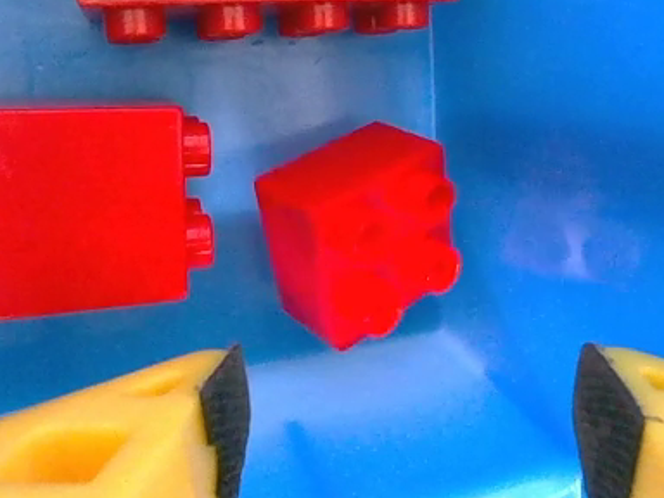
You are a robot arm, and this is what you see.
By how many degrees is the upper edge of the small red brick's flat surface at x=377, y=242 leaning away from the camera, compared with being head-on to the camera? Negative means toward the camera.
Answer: -14
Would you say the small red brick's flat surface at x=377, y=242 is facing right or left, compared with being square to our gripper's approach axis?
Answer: right
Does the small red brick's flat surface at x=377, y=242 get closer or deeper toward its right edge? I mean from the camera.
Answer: deeper
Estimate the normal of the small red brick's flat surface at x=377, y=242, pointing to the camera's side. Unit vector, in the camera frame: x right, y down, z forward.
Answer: (0.31, 0.23, -0.92)
